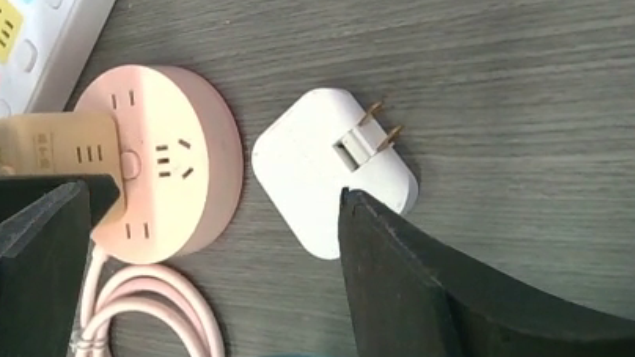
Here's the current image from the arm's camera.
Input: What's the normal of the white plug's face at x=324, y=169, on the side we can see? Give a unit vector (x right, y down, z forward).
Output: (-0.42, 0.10, -0.90)
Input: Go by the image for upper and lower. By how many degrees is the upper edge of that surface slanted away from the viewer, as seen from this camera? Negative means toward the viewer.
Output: -6
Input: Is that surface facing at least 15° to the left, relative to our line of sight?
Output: yep
